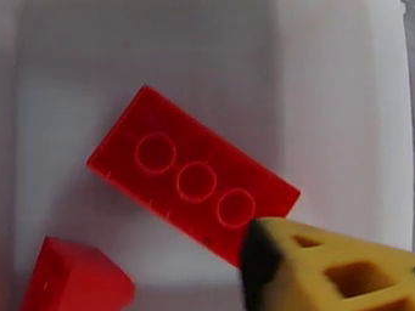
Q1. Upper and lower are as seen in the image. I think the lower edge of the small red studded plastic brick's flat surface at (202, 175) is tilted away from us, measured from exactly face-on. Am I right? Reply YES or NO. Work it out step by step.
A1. Normal (right, down, forward): (0.10, 0.12, -0.99)
Result: YES

